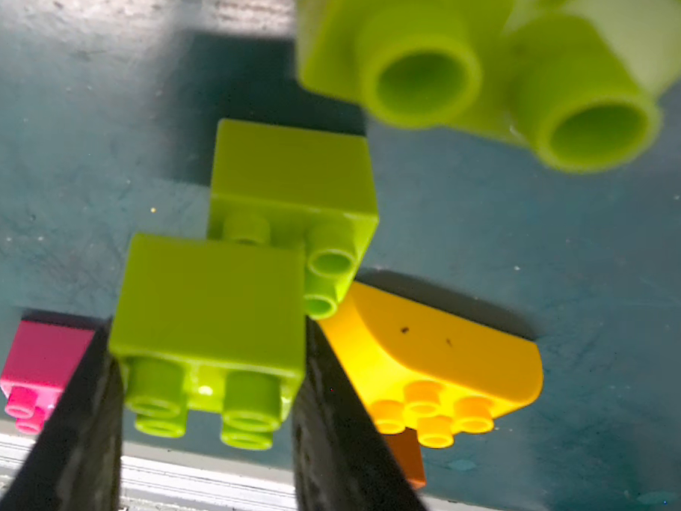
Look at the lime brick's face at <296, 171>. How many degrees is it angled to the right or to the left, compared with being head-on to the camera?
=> to the right by 14°
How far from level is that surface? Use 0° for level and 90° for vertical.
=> 88°
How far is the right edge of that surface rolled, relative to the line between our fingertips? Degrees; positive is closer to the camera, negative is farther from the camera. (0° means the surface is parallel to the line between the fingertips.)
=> -3
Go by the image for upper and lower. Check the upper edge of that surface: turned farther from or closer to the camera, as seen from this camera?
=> farther from the camera
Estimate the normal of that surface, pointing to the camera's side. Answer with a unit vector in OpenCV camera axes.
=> (0.26, -0.49, -0.83)
